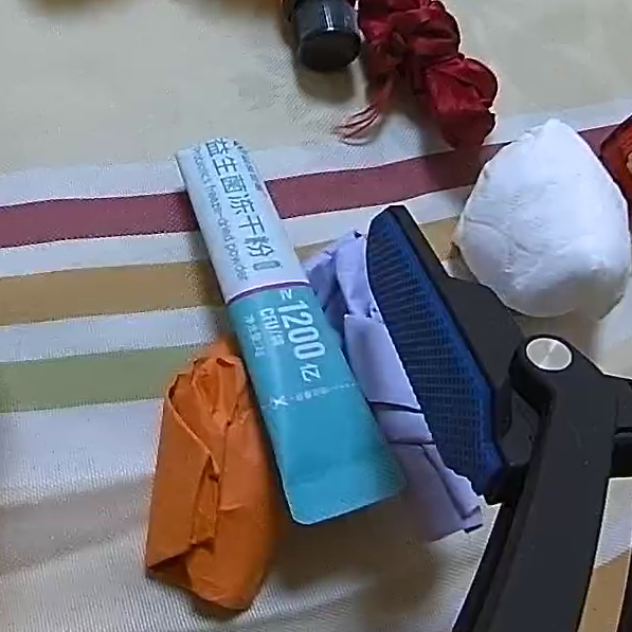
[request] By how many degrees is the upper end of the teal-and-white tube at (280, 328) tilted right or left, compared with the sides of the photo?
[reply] left by 21°
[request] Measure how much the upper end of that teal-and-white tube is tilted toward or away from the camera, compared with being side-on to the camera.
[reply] away from the camera by 27°
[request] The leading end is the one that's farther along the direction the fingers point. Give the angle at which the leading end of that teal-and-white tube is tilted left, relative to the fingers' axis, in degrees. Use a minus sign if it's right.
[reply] 14
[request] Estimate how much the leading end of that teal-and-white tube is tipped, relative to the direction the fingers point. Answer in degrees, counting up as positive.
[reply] 23
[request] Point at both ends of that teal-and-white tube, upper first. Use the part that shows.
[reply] (209, 141) and (350, 512)
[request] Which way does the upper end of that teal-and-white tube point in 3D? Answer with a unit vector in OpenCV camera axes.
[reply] [-0.36, -0.84, 0.41]
